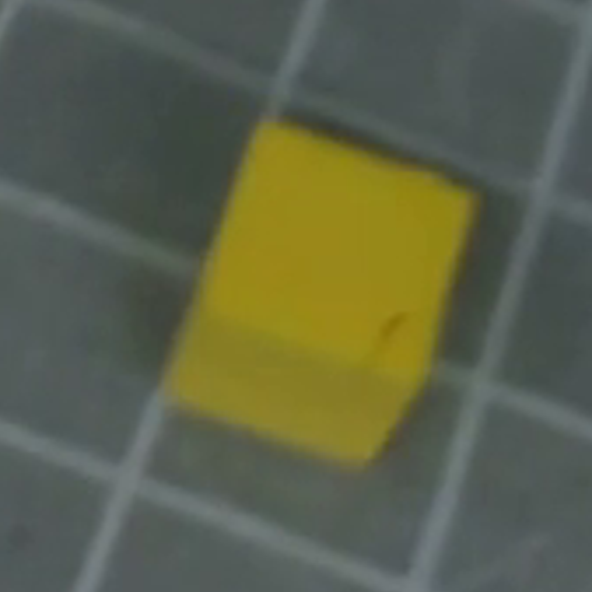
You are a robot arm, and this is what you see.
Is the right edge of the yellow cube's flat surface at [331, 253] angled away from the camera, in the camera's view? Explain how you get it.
Normal (right, down, forward): [0.23, -0.40, -0.89]
Result: yes
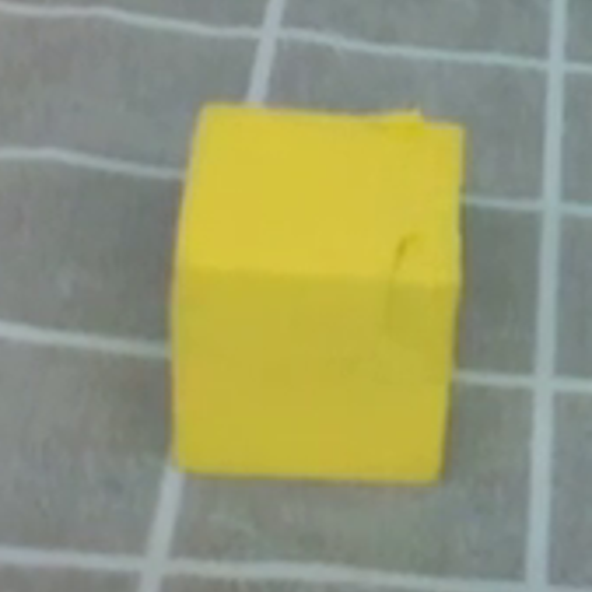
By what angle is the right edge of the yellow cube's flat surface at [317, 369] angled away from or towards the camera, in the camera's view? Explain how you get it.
Normal (right, down, forward): [-0.06, 0.64, -0.77]
Result: towards the camera by 4°
